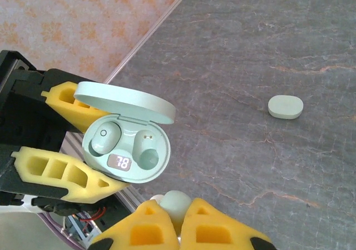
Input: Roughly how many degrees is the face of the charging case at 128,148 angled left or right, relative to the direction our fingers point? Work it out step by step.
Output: Normal (right, down, forward): [-0.05, -0.21, -0.98]
Fingers: [0.01, -0.41, 0.91]
Result: 3° left
